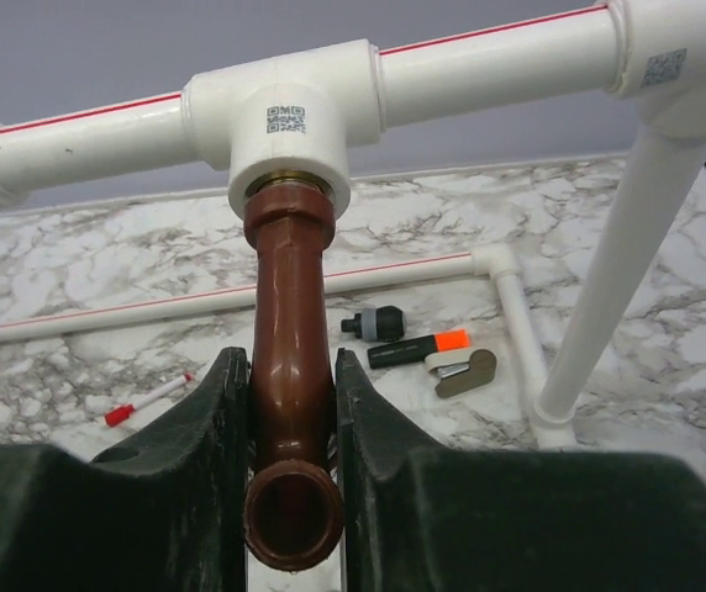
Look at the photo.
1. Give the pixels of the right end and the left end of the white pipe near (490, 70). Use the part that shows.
(619, 42) and (381, 93)
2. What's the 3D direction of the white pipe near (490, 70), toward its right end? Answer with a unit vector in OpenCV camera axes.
(0.98, -0.15, -0.08)
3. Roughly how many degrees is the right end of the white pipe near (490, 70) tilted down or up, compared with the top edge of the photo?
12° up
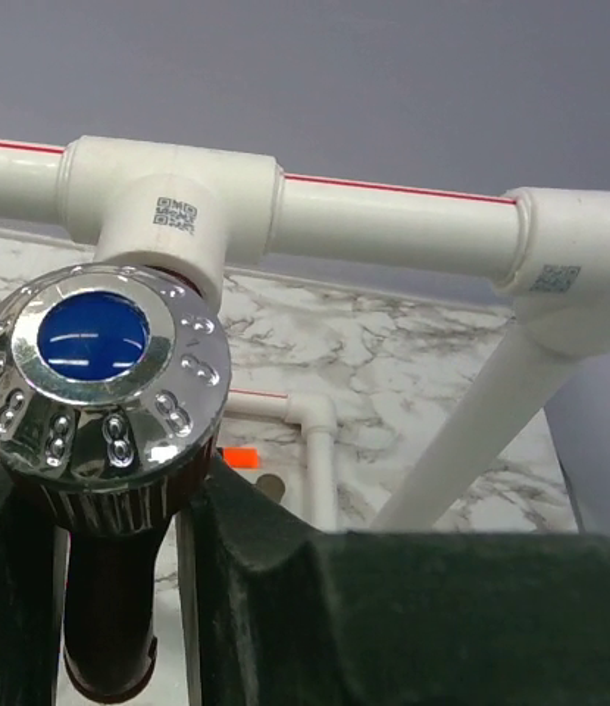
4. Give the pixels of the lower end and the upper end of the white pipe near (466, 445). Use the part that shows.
(387, 539) and (550, 342)
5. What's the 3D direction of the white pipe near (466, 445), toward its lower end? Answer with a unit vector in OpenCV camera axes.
(-0.22, 0.65, 0.73)
